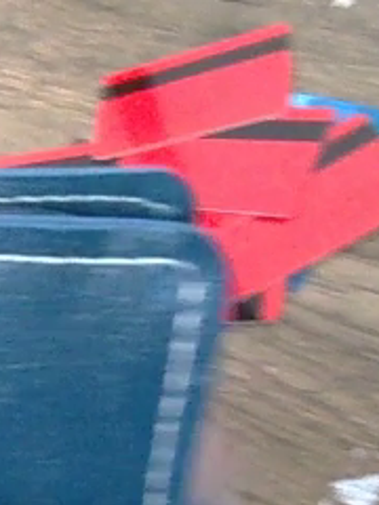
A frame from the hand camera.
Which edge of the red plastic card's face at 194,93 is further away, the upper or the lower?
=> the upper edge
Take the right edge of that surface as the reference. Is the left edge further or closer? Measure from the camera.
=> further
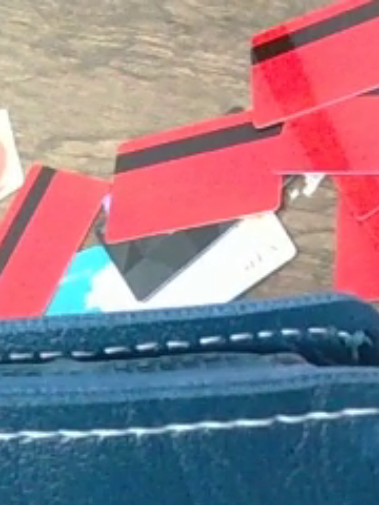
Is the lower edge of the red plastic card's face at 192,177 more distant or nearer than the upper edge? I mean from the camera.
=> nearer
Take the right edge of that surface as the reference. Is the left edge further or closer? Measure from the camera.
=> further
